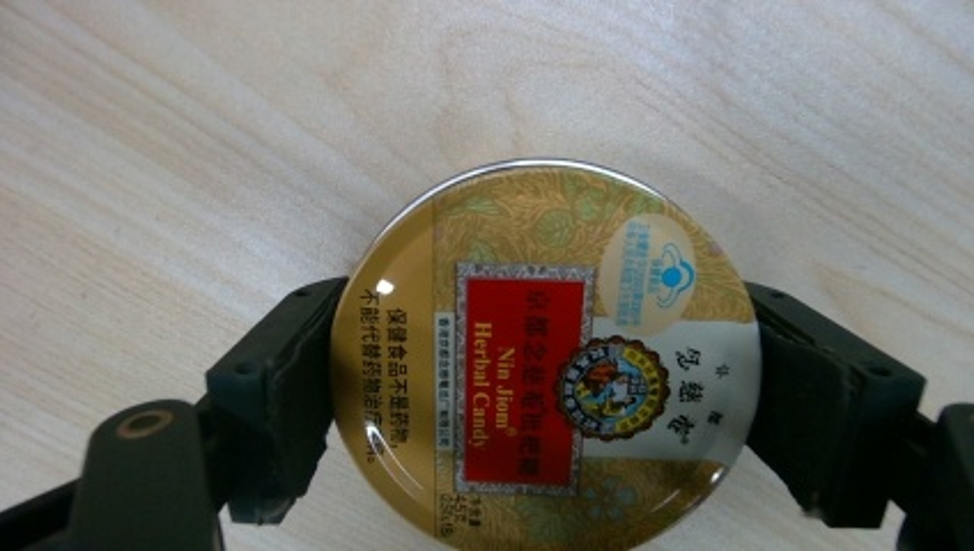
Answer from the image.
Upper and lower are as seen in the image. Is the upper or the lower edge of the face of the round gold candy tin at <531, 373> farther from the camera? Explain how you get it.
Normal (right, down, forward): (-0.02, 0.20, -0.98)
Result: The lower edge
